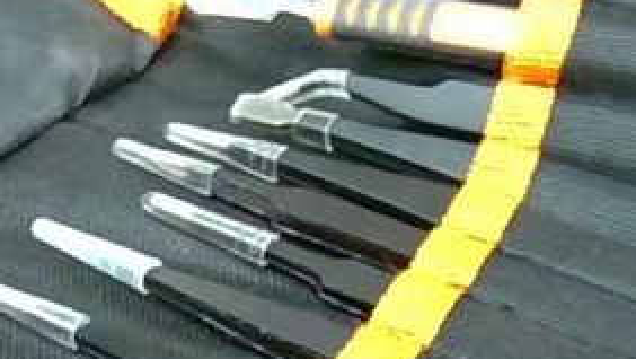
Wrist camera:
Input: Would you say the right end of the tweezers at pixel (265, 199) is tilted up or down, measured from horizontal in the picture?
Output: Down.
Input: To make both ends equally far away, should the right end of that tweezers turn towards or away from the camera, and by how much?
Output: Turn it away from the camera by 28 degrees.
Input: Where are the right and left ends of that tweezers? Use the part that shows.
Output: (417, 252) and (113, 147)
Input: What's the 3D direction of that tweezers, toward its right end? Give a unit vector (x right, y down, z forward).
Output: (0.86, 0.28, -0.42)
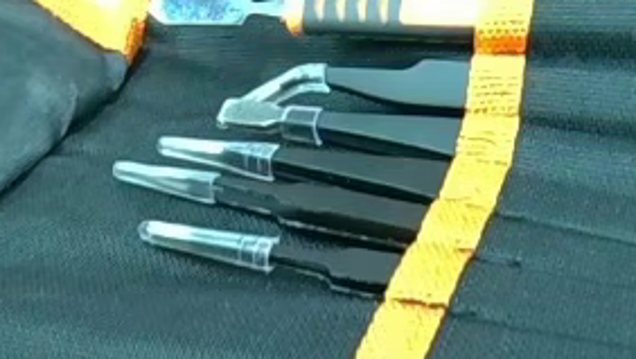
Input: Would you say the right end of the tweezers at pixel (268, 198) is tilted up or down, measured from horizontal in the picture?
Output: Down.
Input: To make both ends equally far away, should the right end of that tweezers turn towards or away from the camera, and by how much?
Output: Turn it away from the camera by 28 degrees.
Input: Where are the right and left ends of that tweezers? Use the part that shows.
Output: (421, 228) and (113, 169)
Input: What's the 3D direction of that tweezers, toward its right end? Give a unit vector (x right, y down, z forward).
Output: (0.90, 0.16, -0.41)
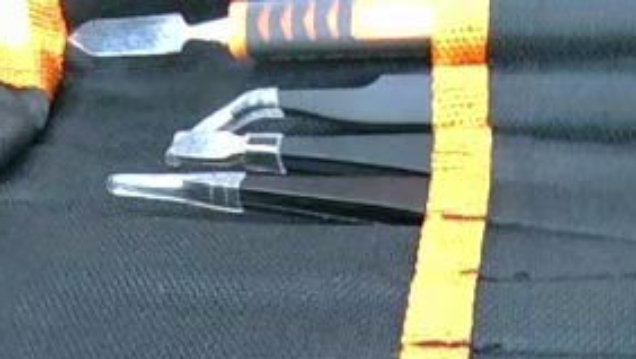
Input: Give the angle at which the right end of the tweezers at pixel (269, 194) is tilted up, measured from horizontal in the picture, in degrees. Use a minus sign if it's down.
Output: -4
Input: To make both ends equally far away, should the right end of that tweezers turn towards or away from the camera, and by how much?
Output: Turn it away from the camera by 16 degrees.
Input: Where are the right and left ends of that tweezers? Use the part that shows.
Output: (425, 204) and (109, 184)
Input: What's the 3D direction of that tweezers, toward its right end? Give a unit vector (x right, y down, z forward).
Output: (0.97, 0.05, -0.22)
